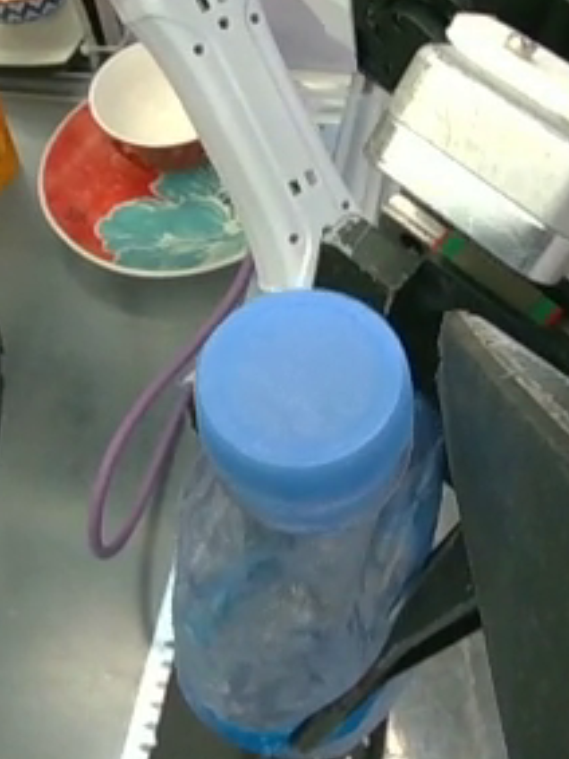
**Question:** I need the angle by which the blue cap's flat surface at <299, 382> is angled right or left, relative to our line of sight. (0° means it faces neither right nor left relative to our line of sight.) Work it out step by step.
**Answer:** Normal (right, down, forward): x=-0.14, y=-0.42, z=-0.90
Result: 8 deg left.

